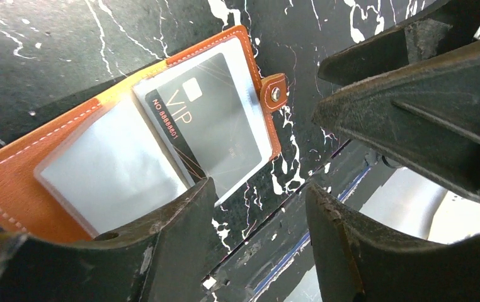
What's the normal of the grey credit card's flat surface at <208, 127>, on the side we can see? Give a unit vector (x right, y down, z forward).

[0.62, 0.25, -0.74]

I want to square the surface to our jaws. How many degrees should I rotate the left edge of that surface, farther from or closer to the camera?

Turn it farther from the camera by 43°

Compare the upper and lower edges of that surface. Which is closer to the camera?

Upper

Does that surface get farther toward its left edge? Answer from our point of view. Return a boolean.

False

